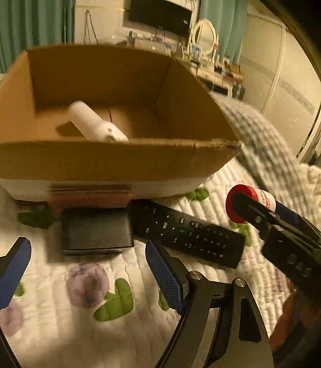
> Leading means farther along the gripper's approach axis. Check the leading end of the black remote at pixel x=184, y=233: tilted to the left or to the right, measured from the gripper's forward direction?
to the left
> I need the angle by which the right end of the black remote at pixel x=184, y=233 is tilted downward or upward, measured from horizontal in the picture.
21 deg downward
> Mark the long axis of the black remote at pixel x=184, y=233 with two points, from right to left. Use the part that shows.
x=241, y=255 and x=126, y=210
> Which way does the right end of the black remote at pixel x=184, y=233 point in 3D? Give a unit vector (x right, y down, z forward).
x=0.94, y=0.33, z=0.01
